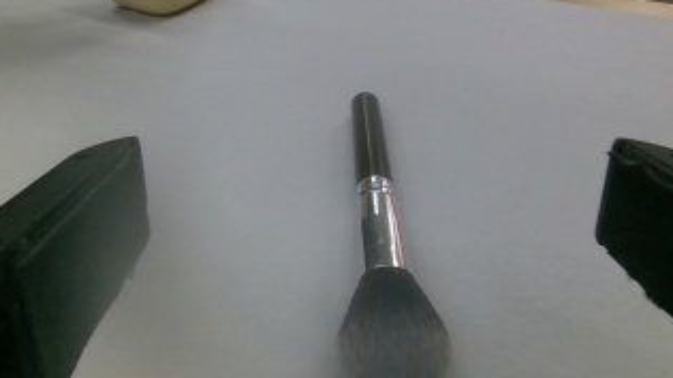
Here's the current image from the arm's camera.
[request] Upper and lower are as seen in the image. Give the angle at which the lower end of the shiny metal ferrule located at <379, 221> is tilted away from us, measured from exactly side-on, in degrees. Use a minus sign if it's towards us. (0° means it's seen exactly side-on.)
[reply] -41
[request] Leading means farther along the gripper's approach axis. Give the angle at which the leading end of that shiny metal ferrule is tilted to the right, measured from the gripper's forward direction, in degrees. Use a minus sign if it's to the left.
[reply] -1
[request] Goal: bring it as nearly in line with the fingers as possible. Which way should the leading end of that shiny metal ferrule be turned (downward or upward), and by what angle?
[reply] Turn it downward by 18 degrees.
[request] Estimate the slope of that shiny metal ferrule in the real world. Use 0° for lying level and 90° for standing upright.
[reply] 1 degree.
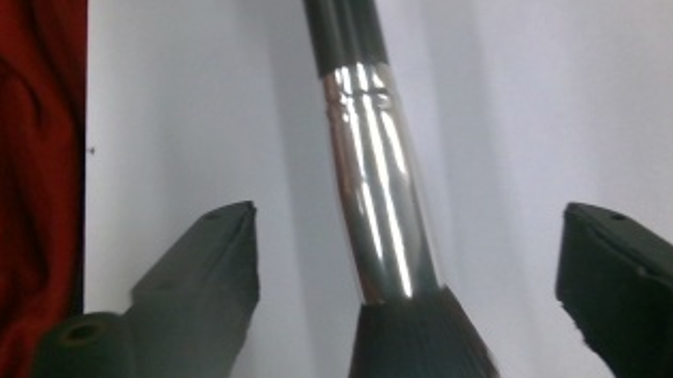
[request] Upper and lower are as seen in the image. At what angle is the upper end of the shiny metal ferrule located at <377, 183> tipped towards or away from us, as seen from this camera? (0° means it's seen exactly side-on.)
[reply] Away from us by 9 degrees.
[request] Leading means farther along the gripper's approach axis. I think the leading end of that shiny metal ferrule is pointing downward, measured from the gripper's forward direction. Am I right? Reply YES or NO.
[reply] NO
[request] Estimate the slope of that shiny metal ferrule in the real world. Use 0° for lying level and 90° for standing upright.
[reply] 2 degrees.
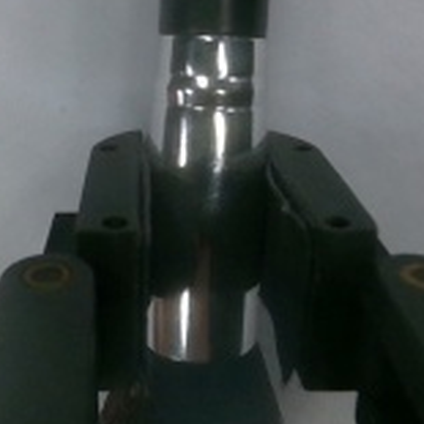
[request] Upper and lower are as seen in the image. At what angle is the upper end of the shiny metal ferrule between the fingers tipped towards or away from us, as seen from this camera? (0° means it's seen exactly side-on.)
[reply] Towards us by 19 degrees.
